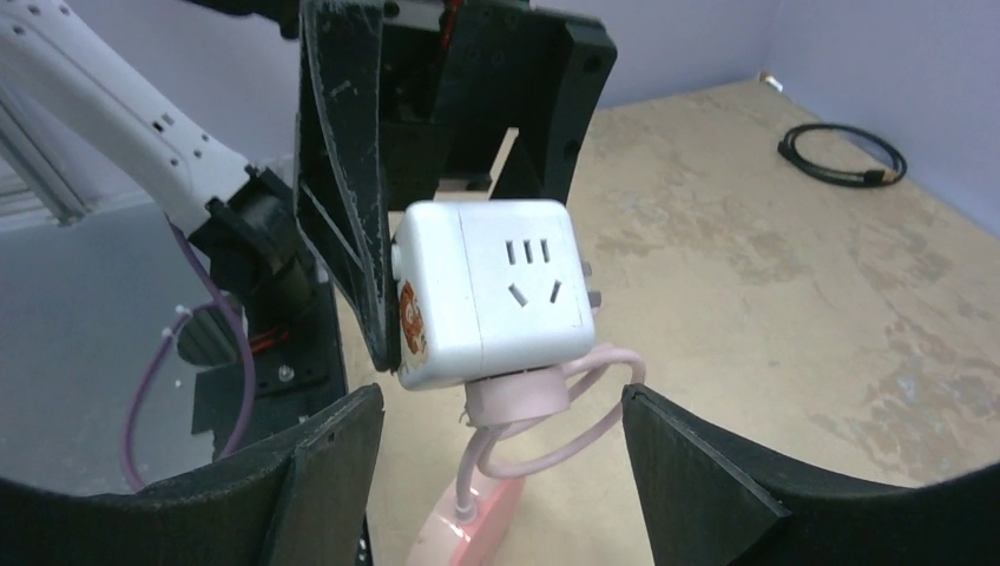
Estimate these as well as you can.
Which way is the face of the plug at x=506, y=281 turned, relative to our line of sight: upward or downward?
Up.
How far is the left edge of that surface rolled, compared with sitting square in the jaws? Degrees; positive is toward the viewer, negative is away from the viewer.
22
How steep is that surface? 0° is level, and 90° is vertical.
33°.
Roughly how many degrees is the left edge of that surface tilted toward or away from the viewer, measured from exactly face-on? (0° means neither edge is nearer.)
Toward by 23°.
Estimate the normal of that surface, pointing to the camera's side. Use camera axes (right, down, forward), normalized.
(0.36, -0.33, -0.87)
